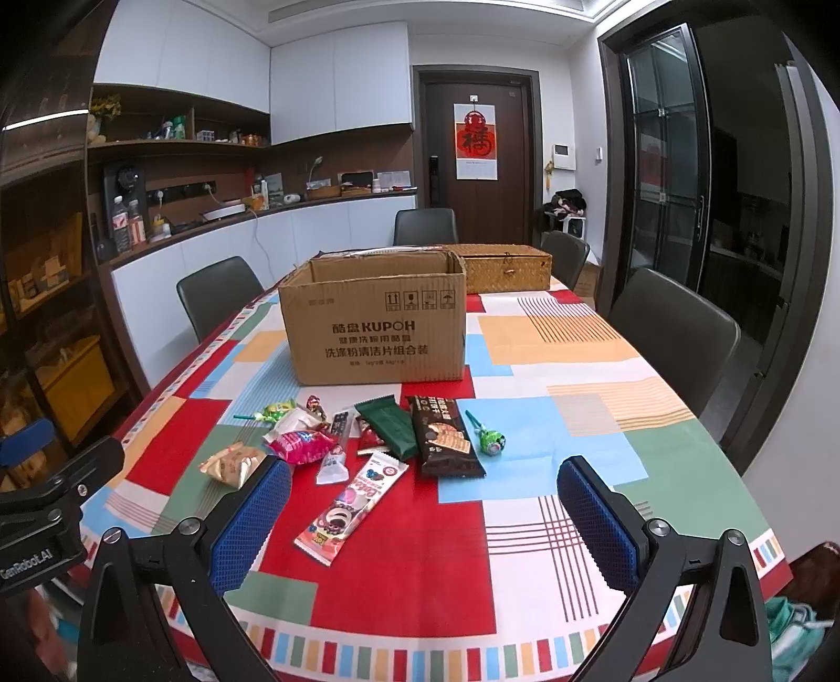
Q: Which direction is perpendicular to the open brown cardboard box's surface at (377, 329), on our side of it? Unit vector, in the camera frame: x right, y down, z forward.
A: x=0.00, y=0.48, z=-0.88
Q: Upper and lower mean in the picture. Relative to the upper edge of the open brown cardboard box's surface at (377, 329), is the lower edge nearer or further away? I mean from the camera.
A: Further away
